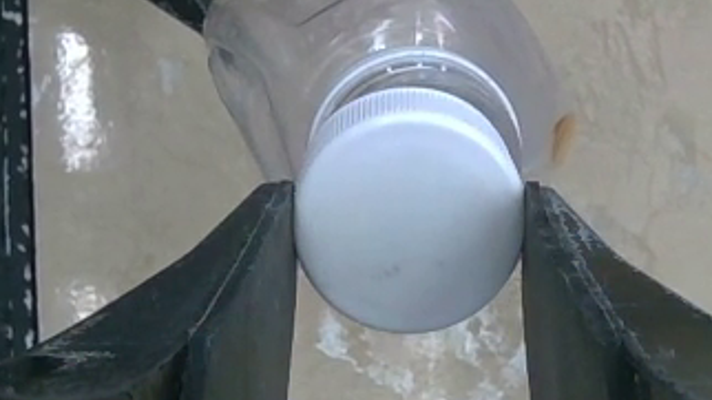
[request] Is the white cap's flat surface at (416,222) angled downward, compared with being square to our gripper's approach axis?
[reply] No.
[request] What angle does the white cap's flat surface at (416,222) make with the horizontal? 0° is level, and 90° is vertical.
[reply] 27 deg.
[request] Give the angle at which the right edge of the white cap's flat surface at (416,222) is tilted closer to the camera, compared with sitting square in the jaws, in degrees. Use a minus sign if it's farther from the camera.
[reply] -3
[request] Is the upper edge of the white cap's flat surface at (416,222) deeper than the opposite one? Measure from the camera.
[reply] No.
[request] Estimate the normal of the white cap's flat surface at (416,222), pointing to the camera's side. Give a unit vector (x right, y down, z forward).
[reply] x=-0.02, y=0.33, z=-0.94
